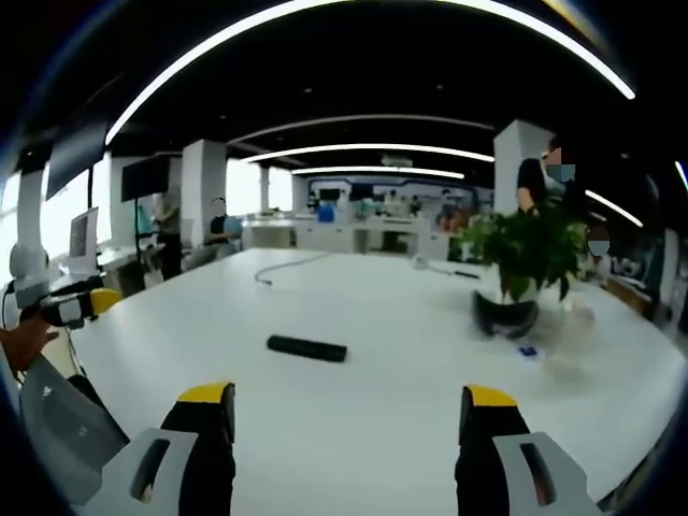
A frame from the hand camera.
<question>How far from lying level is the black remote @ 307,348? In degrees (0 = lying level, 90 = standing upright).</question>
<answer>0°</answer>
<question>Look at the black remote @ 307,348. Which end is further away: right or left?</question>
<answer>left</answer>
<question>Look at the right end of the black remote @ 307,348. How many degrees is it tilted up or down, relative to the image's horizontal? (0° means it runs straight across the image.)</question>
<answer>down by 10°</answer>
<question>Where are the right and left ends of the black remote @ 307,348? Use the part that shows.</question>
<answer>346,355 and 268,340</answer>
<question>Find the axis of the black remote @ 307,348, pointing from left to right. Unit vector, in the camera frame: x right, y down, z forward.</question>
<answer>[0.97, 0.06, -0.23]</answer>
